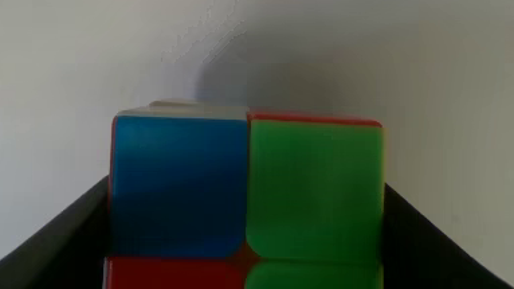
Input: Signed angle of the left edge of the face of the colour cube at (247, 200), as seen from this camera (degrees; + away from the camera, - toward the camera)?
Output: -1
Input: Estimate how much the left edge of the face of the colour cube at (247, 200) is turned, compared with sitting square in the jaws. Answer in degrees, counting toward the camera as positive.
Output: 1
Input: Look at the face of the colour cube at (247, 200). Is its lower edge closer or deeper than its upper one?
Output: Deeper
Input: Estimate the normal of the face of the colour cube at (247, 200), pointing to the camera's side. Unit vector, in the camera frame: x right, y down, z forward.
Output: x=0.04, y=0.10, z=-0.99
